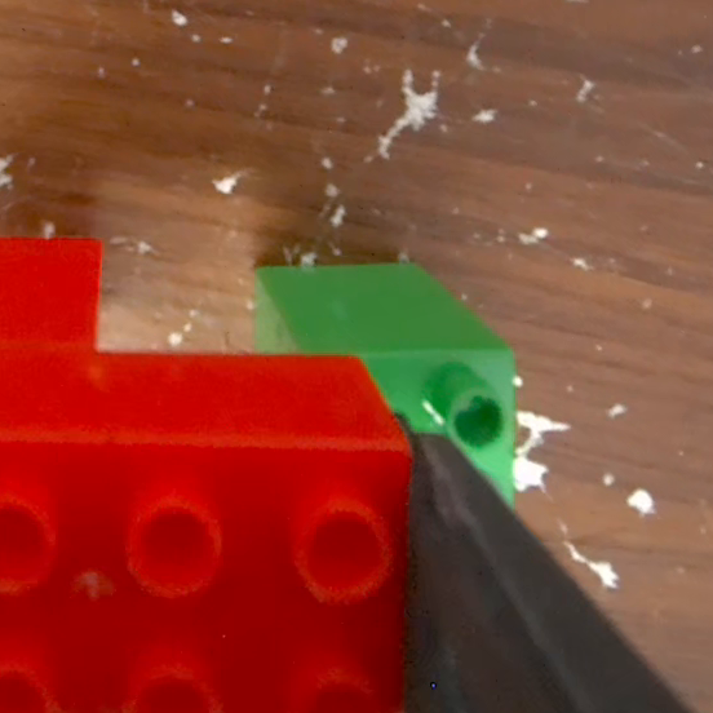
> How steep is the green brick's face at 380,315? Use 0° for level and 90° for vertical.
88°
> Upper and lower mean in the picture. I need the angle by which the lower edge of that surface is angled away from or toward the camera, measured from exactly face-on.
68° toward the camera
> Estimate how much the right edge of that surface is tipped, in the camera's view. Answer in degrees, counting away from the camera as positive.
5
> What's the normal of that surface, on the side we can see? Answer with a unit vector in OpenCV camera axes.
x=0.03, y=-0.91, z=-0.42
